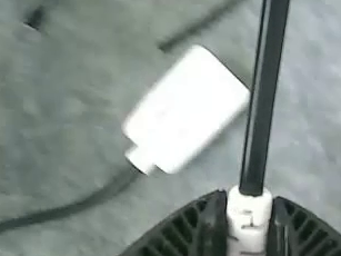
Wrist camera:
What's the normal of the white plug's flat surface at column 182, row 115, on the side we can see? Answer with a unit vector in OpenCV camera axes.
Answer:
x=-0.18, y=-0.02, z=-0.98
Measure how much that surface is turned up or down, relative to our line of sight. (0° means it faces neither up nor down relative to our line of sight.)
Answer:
3 degrees up
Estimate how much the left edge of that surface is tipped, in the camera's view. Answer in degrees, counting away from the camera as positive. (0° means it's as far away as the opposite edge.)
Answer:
9
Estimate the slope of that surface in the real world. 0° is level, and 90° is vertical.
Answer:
5 degrees
